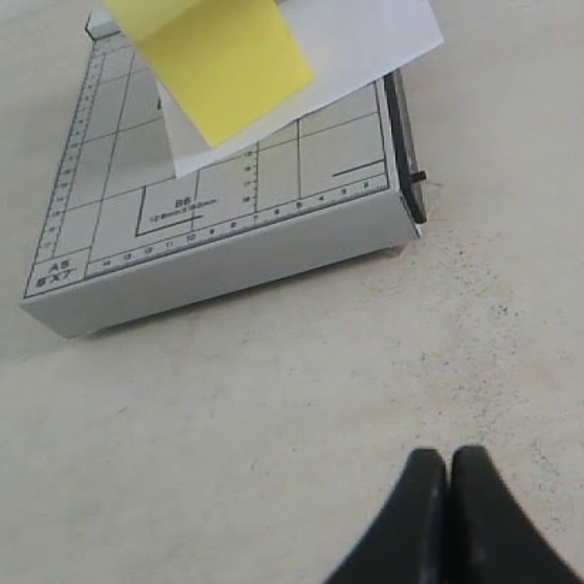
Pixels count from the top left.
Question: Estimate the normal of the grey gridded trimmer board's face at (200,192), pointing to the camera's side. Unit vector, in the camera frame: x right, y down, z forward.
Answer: x=-0.43, y=-0.57, z=-0.70

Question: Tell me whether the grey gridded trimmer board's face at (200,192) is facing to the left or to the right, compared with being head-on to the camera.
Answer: left

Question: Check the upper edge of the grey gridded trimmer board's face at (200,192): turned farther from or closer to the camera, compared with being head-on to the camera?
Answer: farther

